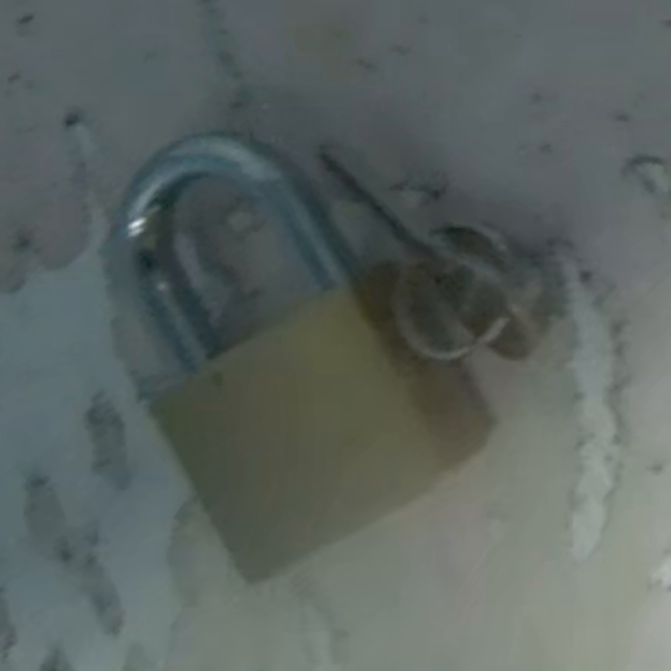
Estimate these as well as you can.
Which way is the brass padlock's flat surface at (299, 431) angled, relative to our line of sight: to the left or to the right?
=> to the left
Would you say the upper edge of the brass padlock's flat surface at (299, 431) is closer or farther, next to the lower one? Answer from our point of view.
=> closer
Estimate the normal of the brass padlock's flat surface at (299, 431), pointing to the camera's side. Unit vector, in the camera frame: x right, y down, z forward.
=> x=-0.66, y=0.37, z=-0.66
